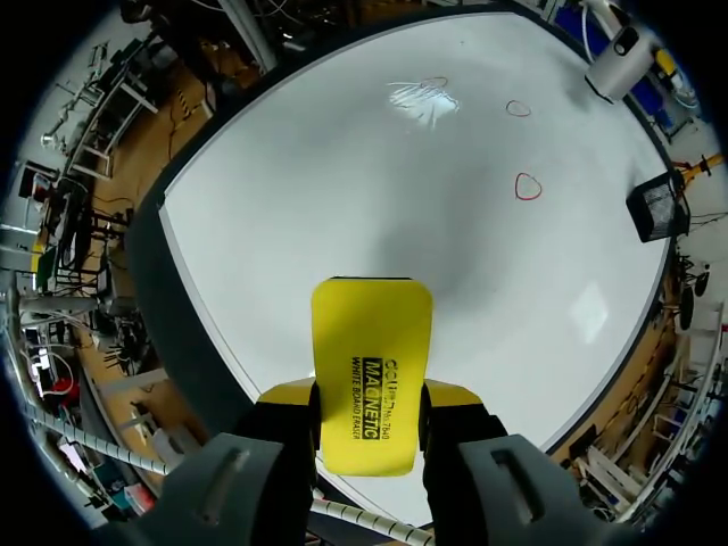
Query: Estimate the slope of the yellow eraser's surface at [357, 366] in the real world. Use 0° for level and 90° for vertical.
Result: 5 degrees
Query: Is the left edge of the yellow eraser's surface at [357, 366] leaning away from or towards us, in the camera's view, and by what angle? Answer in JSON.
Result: {"direction": "away", "degrees": 3}
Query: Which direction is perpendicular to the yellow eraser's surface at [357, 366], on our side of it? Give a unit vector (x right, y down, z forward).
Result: (-0.03, -0.10, -0.99)
